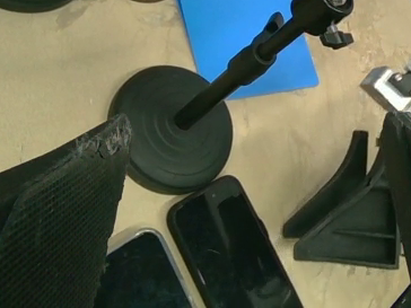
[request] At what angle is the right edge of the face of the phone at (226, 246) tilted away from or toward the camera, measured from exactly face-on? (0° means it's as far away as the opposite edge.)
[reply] Away by 32°.
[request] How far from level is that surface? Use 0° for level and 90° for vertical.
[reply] 1°.
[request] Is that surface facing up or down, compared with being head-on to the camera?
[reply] Up.
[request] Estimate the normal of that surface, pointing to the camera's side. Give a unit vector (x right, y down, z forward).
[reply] [0.49, -0.26, -0.83]
